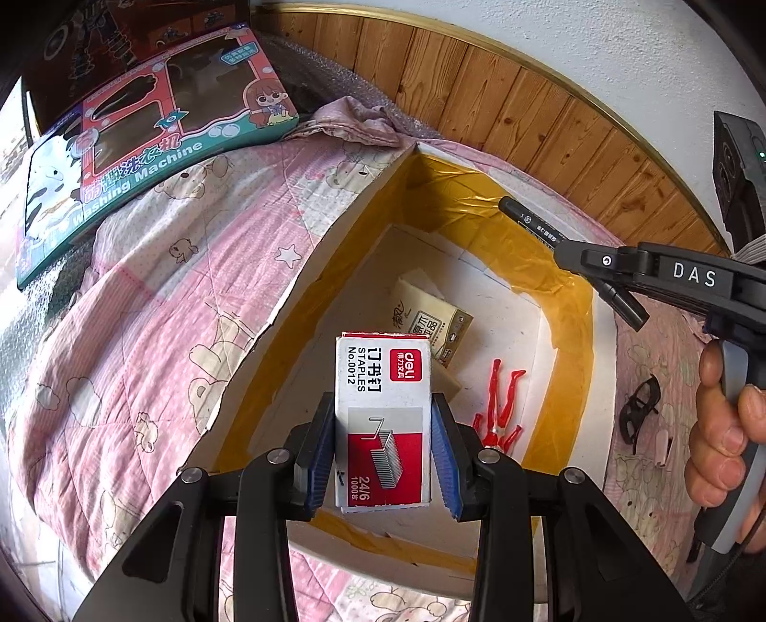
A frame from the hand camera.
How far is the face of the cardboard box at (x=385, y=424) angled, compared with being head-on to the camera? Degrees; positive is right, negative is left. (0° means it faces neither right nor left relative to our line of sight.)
8
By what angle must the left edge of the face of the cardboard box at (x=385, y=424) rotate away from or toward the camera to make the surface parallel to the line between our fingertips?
turn it 7° away from the camera
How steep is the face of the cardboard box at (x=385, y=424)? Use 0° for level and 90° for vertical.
12°
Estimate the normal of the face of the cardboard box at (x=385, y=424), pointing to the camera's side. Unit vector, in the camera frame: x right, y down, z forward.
[0.13, -0.29, -0.95]
